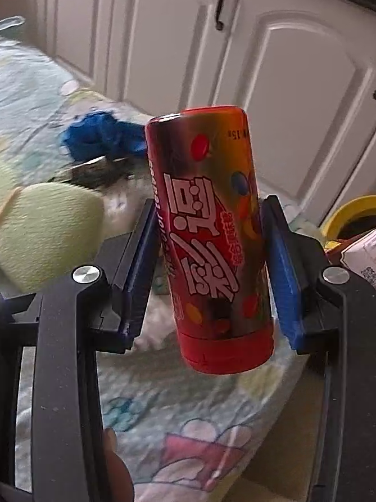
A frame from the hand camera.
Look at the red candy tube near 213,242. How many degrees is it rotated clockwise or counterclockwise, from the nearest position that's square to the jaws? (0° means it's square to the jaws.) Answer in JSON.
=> {"direction": "CCW", "degrees": 7}
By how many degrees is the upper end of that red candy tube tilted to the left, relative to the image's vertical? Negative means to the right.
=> 6
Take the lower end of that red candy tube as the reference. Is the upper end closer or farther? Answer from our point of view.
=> Closer
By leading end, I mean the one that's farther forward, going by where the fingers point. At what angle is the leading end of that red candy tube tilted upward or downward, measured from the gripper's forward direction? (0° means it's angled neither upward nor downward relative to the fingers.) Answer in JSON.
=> {"direction": "up", "degrees": 67}
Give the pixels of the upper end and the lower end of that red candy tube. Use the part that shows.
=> 198,107 and 228,374
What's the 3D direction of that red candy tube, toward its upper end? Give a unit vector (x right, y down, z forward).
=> (-0.11, -0.97, -0.22)
